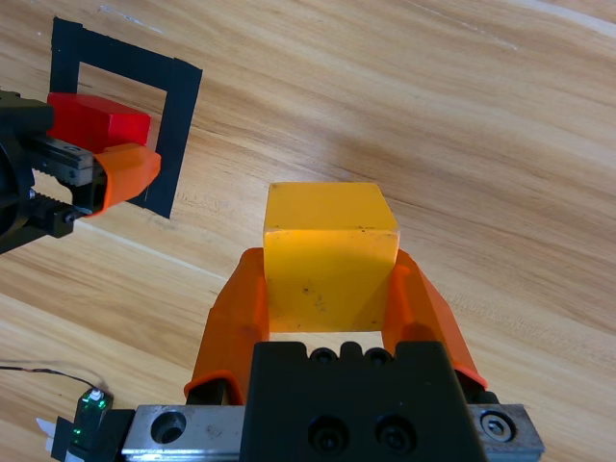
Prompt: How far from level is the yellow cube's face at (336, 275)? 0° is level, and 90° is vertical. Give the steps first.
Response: Normal (right, down, forward): [0.02, 0.46, -0.89]
Up: [-0.16, 0.28, -0.95]
Result: 15 degrees

